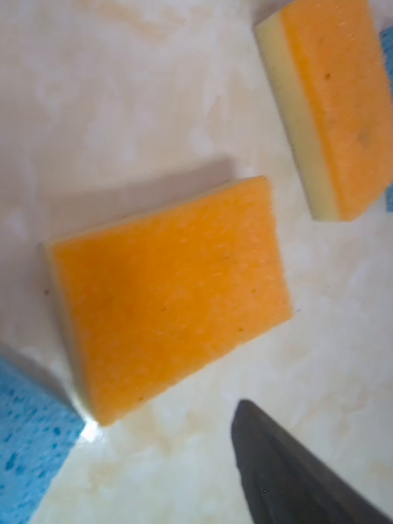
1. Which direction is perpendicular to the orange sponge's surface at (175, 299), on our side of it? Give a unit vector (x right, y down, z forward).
(0.67, 0.10, -0.74)
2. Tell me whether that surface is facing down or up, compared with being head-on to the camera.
down
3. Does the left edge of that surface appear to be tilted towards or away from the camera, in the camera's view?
towards
